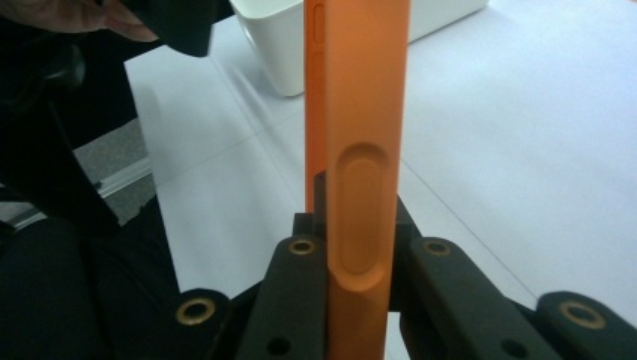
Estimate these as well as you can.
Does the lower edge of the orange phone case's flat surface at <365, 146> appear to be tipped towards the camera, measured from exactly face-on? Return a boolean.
false

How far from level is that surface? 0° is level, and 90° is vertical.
56°

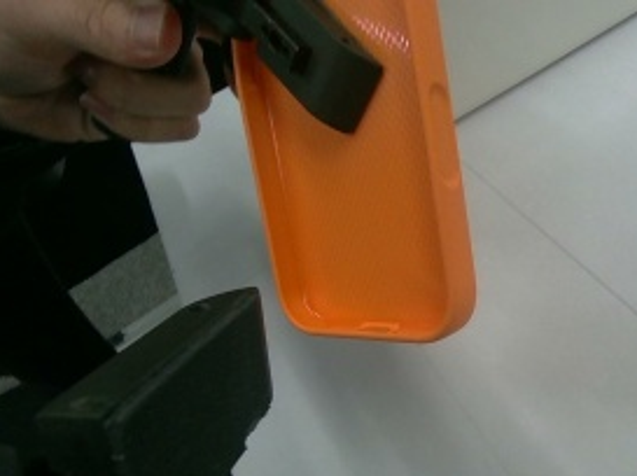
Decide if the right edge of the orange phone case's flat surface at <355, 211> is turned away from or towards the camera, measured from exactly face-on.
towards the camera

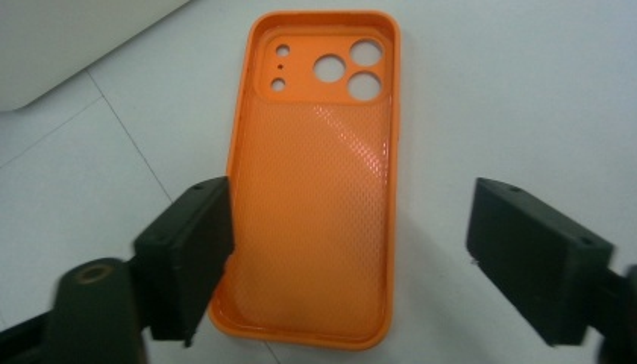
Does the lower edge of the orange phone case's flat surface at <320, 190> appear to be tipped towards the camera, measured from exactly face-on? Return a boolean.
true

